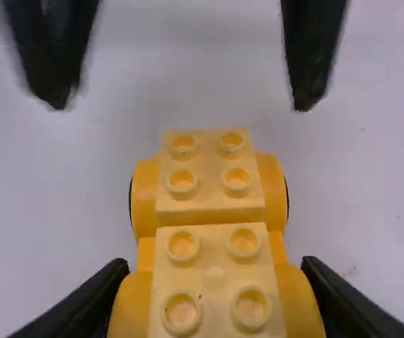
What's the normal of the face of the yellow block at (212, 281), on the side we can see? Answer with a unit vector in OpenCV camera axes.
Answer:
(-0.02, -0.63, -0.78)
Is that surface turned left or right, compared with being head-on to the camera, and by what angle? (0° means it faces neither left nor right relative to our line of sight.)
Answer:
0 degrees
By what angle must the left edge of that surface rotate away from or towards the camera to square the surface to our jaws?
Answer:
Turn it 2 degrees away from the camera
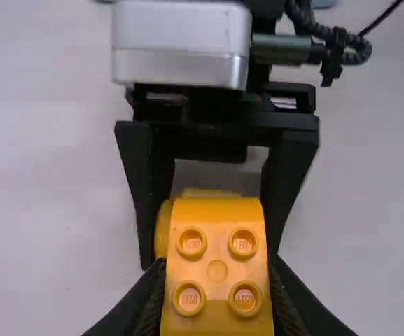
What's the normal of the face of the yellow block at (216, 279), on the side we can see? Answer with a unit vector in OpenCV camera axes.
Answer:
(-0.04, -0.50, -0.86)
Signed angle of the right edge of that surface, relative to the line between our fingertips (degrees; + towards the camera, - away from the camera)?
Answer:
0
